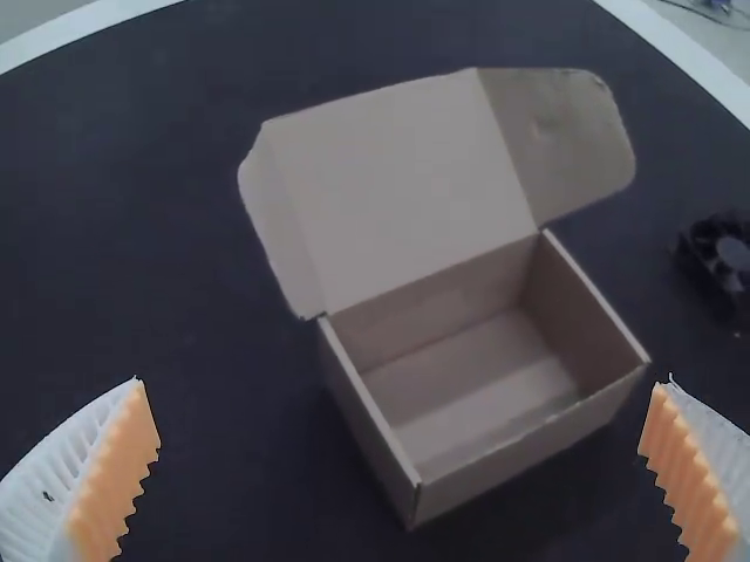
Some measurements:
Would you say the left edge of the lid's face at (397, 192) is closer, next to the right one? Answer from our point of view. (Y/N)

Y

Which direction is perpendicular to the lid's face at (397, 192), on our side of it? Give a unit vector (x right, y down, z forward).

x=0.31, y=-0.05, z=-0.95

